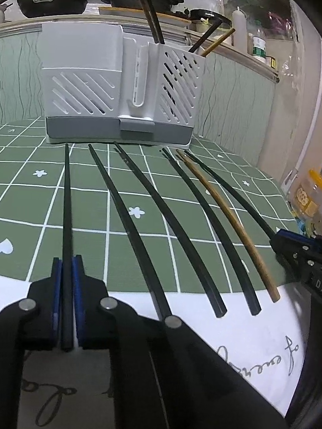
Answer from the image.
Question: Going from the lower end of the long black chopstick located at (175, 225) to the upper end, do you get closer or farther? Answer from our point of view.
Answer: Farther

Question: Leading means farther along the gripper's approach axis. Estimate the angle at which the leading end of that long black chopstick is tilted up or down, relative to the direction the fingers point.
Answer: Up by 26°

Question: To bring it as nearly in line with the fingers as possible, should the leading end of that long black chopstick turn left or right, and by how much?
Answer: Turn it right by 7°

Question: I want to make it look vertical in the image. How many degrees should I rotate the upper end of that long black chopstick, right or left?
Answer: Turn it right by 32°

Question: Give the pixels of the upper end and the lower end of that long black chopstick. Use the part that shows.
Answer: (113, 142) and (223, 315)

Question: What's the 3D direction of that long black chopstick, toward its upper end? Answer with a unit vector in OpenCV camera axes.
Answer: (-0.44, -0.66, 0.61)

